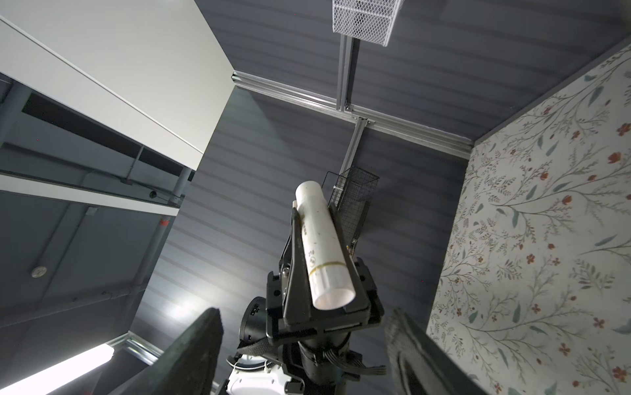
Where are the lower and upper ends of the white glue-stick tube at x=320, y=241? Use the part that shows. x=338, y=308 and x=305, y=181
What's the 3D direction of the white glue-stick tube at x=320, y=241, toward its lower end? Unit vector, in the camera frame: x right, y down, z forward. [0.21, 0.68, -0.71]
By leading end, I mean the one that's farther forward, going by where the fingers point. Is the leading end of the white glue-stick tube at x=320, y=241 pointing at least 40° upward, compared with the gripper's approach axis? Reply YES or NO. NO
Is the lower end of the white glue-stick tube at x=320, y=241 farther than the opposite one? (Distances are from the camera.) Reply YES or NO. NO
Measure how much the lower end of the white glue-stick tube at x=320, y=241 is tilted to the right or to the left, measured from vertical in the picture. 15° to the right
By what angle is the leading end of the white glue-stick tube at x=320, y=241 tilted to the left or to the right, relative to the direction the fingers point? 10° to the left
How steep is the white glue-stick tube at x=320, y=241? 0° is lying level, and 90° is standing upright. 30°
